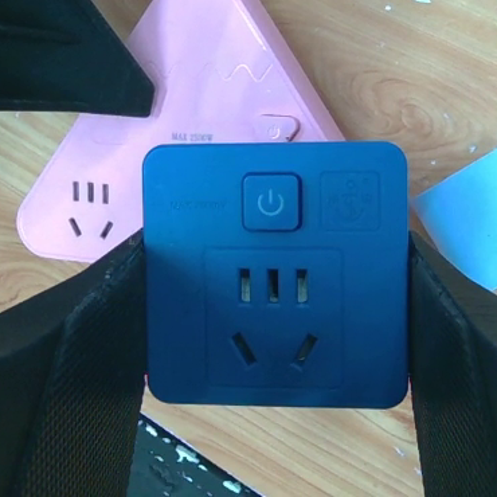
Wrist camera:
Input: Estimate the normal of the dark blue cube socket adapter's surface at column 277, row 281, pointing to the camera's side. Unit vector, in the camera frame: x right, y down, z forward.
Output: x=-0.16, y=0.09, z=-0.98
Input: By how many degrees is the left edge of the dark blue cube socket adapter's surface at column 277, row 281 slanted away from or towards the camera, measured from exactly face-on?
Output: Away by 7 degrees
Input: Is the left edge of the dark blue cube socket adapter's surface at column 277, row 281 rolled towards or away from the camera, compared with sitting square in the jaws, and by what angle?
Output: Away by 4 degrees
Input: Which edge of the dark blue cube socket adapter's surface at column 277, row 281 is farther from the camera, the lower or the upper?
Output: Lower
